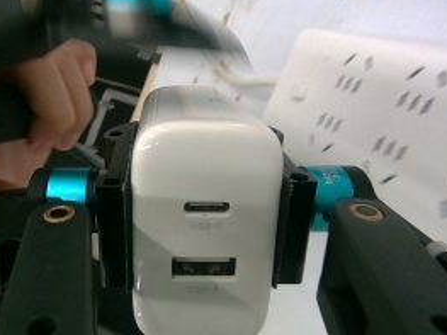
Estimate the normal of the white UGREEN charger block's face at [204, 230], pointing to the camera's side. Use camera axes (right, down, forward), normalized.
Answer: x=0.19, y=0.30, z=-0.93
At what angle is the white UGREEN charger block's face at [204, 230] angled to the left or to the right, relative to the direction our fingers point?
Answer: 0 degrees
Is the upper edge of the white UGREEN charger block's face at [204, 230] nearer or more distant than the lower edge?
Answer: nearer
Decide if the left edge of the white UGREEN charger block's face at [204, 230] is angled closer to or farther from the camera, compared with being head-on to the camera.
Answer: closer to the camera
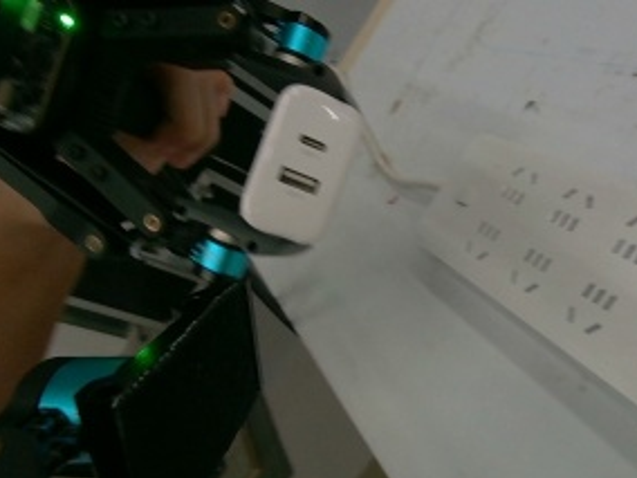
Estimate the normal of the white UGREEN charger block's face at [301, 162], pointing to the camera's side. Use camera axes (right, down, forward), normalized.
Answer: x=0.11, y=0.13, z=-0.99
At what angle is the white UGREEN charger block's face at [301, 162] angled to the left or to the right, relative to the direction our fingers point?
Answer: to the right by 18 degrees
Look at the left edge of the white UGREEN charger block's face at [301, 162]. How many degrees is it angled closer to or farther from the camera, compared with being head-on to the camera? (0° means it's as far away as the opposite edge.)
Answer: closer to the camera by 4 degrees
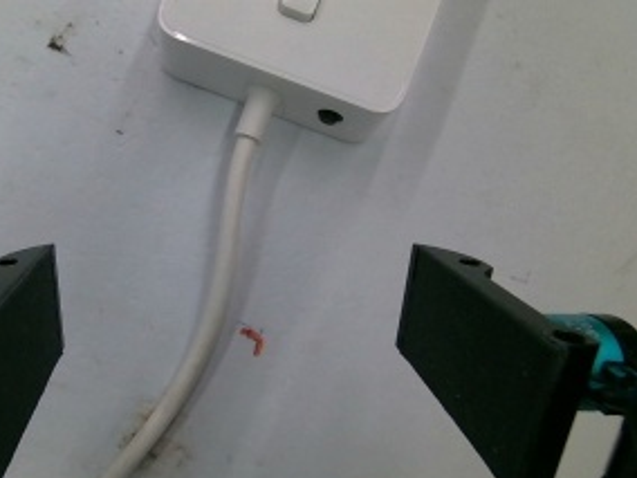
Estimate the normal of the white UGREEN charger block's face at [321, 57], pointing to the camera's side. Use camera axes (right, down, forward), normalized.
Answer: x=0.26, y=-0.15, z=-0.95
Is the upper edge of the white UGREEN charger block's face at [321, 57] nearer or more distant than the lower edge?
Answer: more distant
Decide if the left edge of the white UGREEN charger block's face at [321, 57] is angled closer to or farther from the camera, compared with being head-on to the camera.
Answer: closer to the camera
